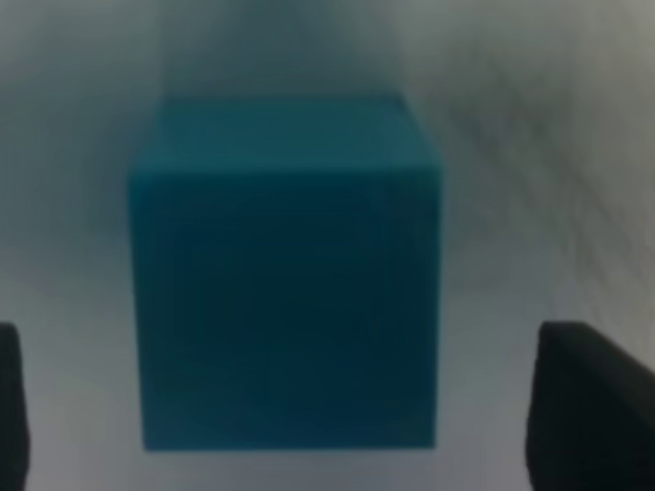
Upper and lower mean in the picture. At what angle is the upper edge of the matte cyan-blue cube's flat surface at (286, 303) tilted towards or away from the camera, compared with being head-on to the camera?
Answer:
towards by 23°
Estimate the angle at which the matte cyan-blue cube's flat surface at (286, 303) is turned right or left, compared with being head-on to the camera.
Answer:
0°
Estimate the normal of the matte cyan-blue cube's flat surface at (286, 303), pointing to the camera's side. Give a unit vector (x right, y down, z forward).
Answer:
(0.04, 0.33, -0.94)
